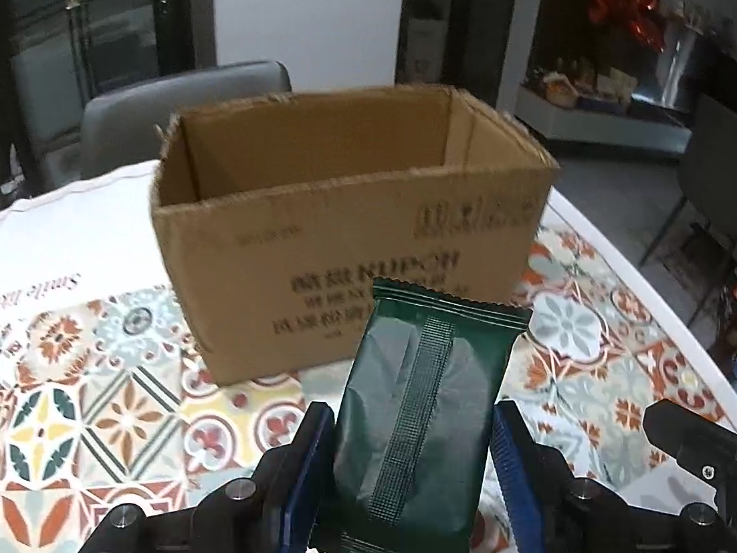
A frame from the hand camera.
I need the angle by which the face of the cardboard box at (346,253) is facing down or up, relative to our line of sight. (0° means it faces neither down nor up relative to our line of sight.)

Down by 41 degrees

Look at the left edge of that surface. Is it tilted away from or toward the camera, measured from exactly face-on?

Toward

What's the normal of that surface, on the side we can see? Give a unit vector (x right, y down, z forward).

[0.28, 0.67, -0.69]

